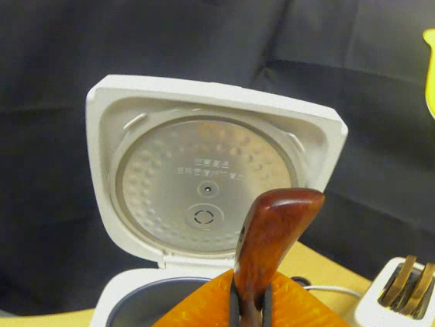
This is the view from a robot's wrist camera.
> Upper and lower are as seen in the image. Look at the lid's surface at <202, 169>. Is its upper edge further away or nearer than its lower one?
nearer
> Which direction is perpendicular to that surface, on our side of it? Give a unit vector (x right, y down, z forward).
(0.03, 0.49, -0.87)
